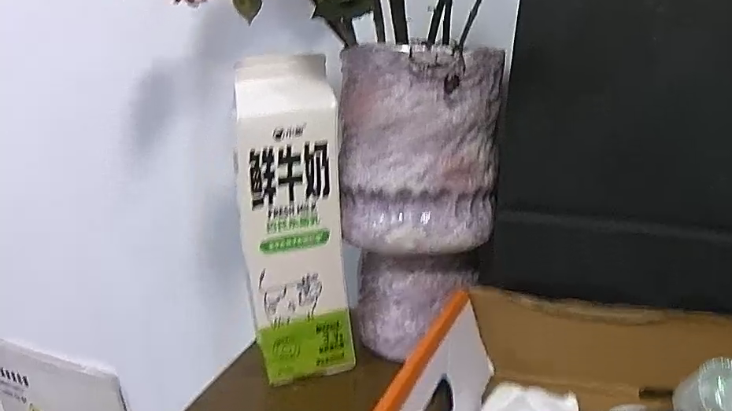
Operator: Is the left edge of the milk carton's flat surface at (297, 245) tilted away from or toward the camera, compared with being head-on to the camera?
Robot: toward
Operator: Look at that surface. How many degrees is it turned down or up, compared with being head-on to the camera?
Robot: 15° down
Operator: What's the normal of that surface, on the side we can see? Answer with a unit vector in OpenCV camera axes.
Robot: x=0.28, y=0.20, z=-0.94
